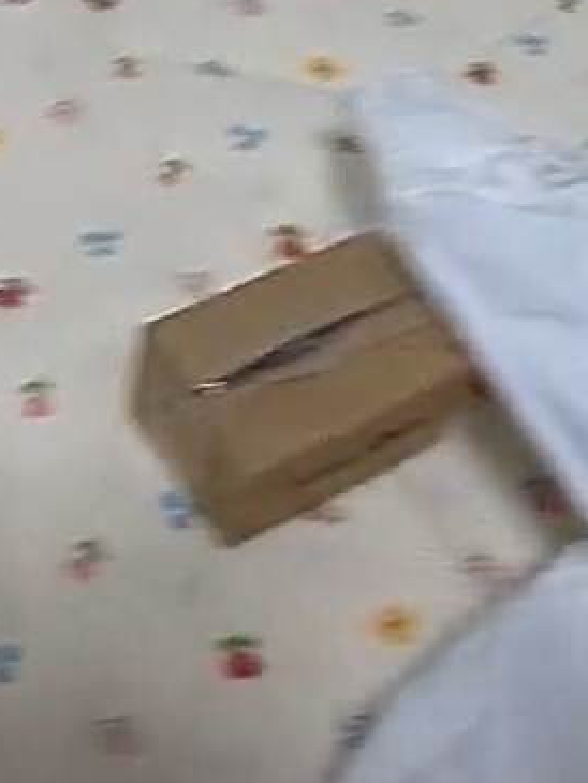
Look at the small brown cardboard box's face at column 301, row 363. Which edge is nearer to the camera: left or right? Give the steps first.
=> Normal (right, down, forward): [0.18, -0.50, -0.85]
Result: left
